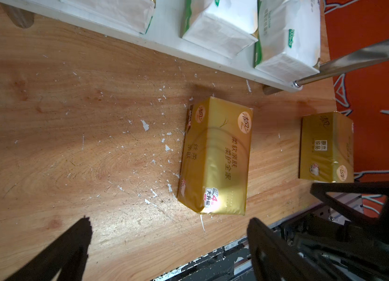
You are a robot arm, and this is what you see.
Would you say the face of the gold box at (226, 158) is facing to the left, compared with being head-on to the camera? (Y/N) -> N
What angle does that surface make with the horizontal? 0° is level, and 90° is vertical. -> 4 degrees.
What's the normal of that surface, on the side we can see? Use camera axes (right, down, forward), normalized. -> (0.47, -0.06, -0.88)
